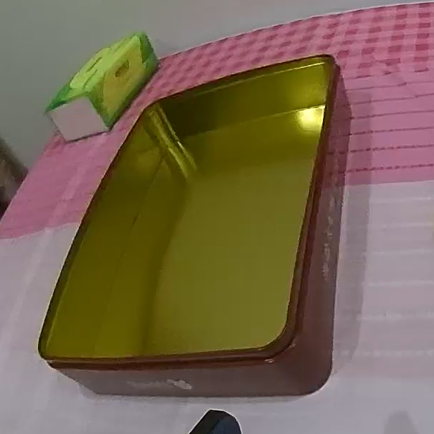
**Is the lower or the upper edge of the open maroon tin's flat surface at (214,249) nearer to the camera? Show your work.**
Normal (right, down, forward): (-0.45, -0.63, -0.63)
Result: Lower.

